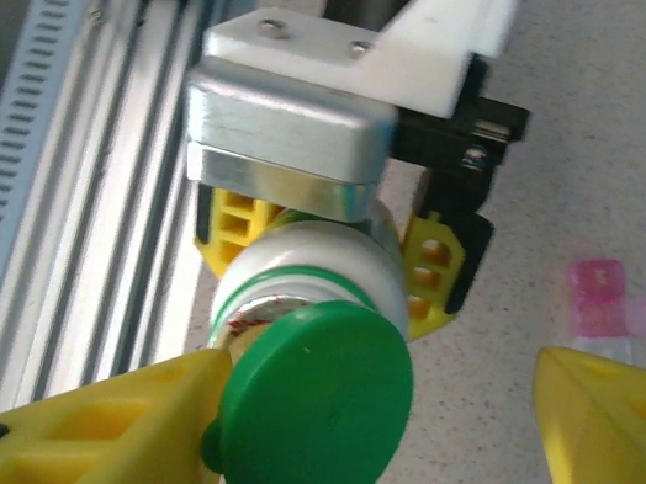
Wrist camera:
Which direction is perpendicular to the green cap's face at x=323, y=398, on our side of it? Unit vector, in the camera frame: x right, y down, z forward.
x=0.44, y=0.29, z=-0.85
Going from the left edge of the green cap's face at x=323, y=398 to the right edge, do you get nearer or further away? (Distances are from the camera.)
Further away
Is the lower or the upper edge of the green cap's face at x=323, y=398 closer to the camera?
Upper
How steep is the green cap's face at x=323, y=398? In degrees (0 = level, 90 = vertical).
35°
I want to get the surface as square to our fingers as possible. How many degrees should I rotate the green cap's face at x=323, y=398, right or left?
Turn it left by 33°
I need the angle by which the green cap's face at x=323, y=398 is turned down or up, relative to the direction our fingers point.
Up by 12°
